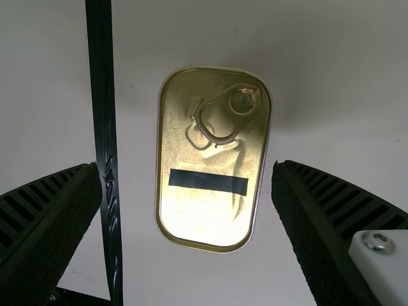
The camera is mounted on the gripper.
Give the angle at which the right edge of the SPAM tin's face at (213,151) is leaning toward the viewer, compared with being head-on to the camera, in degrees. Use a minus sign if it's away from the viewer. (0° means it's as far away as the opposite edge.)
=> 8
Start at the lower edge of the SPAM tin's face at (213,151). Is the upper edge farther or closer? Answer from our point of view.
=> closer
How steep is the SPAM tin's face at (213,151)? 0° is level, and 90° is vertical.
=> 1 degree
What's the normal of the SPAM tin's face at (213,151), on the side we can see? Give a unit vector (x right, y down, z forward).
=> x=-0.17, y=0.29, z=-0.94
